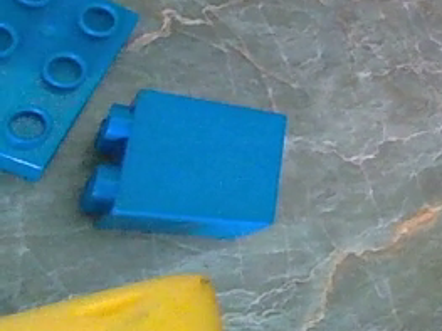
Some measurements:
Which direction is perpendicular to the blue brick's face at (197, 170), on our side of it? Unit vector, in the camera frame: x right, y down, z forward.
x=0.25, y=-0.16, z=-0.96
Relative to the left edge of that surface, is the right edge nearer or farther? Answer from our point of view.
farther
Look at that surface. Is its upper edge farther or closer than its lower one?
farther
